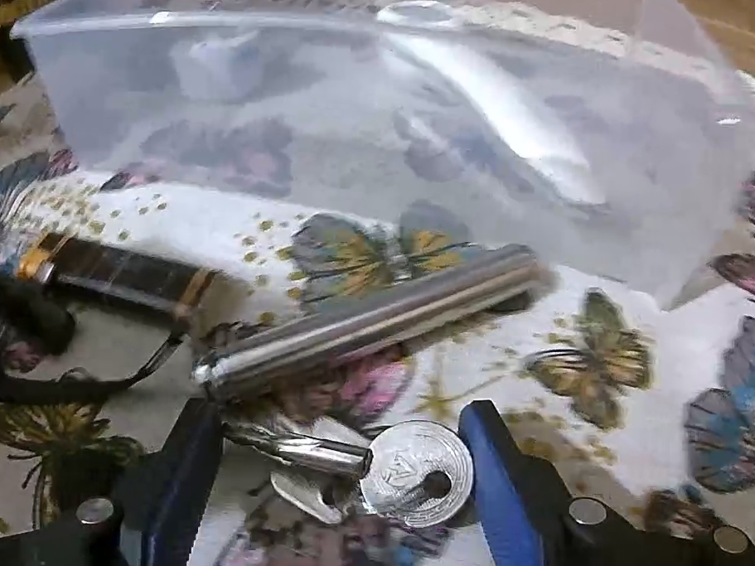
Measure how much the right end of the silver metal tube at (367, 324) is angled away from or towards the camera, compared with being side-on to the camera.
21 degrees away
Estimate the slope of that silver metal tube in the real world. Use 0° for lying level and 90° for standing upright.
3 degrees
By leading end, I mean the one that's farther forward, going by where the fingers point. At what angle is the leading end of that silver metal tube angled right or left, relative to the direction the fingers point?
69 degrees right
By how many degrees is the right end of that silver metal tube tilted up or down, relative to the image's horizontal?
20 degrees up
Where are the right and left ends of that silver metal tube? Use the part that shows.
(538, 260) and (195, 385)
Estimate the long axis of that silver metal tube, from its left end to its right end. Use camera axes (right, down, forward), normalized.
(0.89, -0.30, 0.35)
